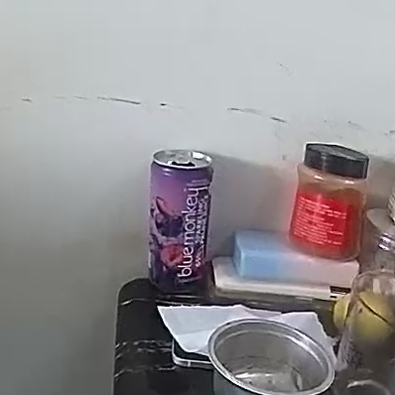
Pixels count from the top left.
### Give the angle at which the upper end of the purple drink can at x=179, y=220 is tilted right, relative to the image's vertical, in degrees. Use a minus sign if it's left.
4

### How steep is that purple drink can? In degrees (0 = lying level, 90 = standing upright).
88°

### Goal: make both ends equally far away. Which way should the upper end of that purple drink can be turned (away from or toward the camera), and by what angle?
turn it away from the camera by 24°

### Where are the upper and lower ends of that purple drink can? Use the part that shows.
x=183, y=149 and x=174, y=292

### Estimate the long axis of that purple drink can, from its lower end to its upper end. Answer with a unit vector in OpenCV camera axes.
(0.09, -0.93, -0.36)

